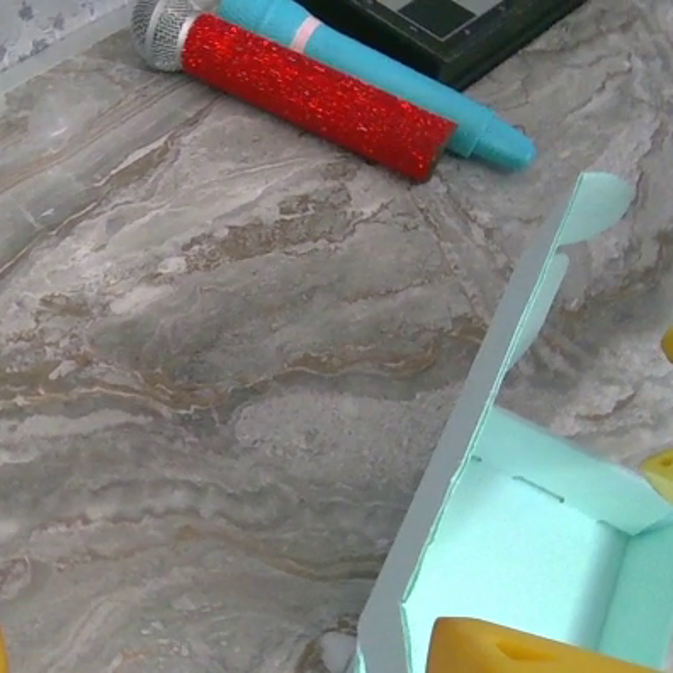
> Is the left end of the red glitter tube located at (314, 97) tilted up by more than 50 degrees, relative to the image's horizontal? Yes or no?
No
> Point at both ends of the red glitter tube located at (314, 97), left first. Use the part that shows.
(185, 36) and (440, 157)
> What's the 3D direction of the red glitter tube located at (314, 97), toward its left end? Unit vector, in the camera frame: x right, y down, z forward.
(-0.87, -0.48, 0.05)
